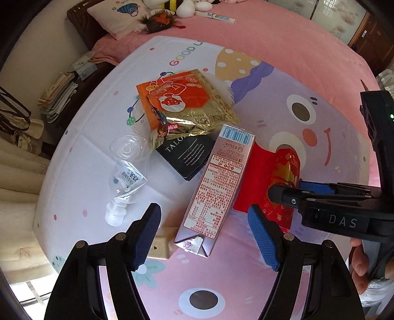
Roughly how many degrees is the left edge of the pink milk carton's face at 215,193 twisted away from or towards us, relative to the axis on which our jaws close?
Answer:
Away by 3 deg.
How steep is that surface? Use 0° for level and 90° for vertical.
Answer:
0 deg.
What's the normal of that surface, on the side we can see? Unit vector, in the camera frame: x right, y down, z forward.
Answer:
(-0.09, -0.28, -0.96)
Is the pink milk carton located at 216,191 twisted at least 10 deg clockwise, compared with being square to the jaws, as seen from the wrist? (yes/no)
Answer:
Yes.
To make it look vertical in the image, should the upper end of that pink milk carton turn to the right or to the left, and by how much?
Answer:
Turn it left by 21 deg.
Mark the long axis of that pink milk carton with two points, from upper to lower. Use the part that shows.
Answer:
240,128 and 191,253
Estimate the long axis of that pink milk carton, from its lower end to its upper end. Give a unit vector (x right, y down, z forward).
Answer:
(0.38, -0.90, 0.23)
